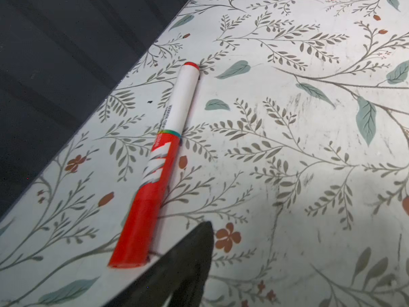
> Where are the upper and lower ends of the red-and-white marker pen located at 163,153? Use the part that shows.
192,62 and 128,267
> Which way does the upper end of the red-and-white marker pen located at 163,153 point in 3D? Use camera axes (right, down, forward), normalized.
(0.14, -0.89, 0.44)
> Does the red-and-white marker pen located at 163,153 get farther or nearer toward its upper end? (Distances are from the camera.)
Farther
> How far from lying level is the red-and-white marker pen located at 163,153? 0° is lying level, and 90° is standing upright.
1°
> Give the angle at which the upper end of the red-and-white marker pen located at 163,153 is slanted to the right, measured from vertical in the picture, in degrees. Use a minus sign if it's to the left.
17
